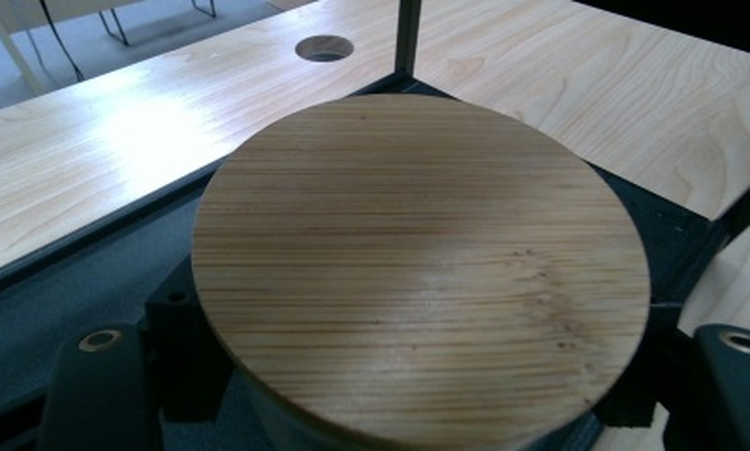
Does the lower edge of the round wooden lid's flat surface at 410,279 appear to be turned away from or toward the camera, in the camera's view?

toward

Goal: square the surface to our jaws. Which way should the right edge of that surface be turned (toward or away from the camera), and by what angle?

turn it 1° toward the camera

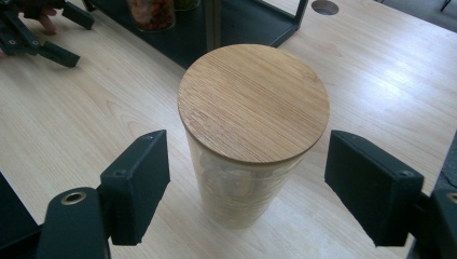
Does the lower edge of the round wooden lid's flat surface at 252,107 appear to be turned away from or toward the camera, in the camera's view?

toward

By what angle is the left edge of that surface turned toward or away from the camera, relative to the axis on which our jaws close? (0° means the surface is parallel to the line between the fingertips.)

2° toward

